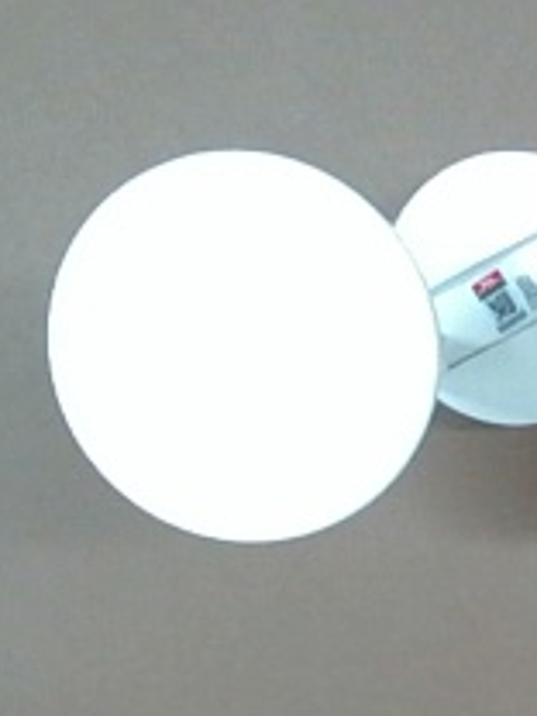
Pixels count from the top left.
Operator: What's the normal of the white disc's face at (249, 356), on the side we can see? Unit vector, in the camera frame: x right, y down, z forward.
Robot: x=-0.24, y=-0.04, z=-0.97
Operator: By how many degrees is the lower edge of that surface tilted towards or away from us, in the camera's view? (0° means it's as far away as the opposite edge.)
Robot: 2° towards
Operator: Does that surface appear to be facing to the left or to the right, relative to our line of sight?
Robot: left
